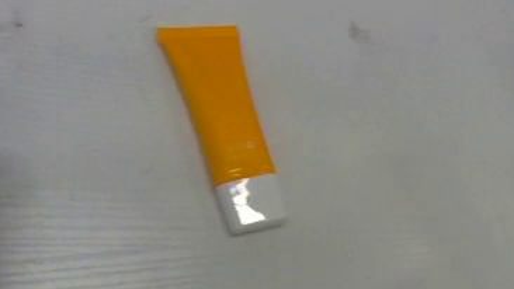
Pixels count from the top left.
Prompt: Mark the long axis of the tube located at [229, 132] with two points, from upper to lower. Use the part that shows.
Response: [192, 21] and [261, 229]

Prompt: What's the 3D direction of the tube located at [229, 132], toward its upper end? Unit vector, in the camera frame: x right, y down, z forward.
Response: (-0.28, -0.91, 0.31)

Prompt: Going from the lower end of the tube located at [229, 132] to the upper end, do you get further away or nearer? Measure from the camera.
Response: further away

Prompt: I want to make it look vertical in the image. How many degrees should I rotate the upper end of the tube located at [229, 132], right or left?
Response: turn it 18 degrees right

